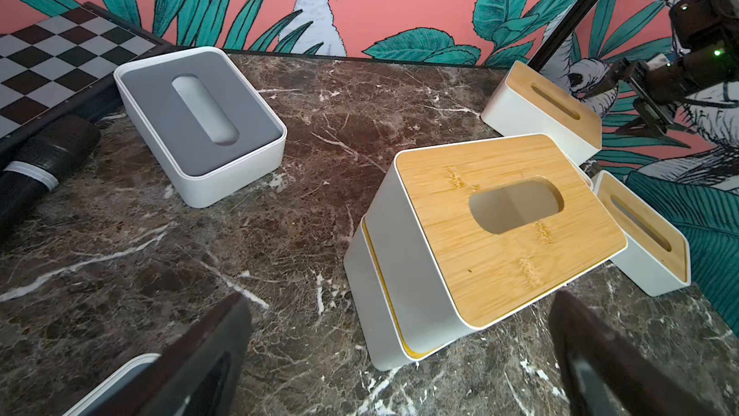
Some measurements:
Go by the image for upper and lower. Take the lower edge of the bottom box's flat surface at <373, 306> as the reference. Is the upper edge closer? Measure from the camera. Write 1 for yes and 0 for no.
1
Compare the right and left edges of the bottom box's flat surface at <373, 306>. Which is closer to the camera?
right
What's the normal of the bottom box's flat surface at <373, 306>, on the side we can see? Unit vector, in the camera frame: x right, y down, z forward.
(-0.90, 0.20, -0.38)
